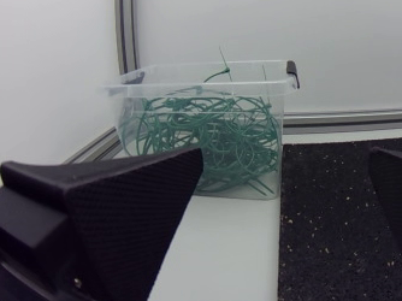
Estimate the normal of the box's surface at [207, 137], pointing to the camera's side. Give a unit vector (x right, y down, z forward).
[-0.31, 0.55, -0.78]
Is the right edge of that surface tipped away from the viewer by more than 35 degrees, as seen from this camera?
no
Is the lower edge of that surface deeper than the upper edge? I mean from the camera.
yes
